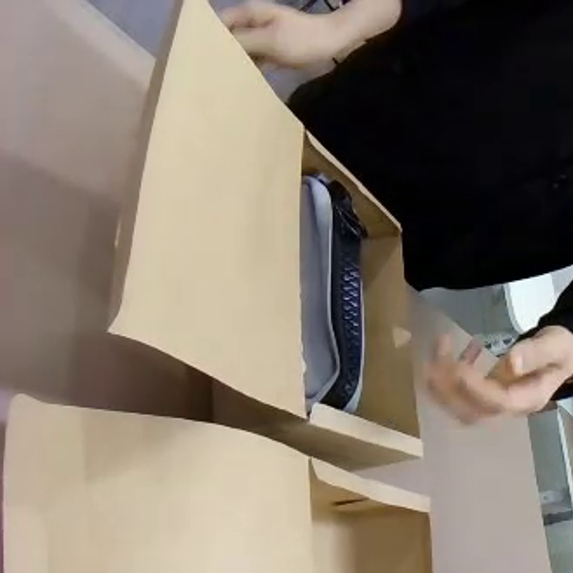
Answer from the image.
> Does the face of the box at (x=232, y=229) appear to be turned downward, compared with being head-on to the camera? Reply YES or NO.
NO
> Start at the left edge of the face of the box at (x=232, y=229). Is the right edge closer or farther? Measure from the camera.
Farther
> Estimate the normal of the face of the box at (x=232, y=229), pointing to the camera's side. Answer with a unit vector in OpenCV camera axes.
(0.91, -0.21, -0.36)
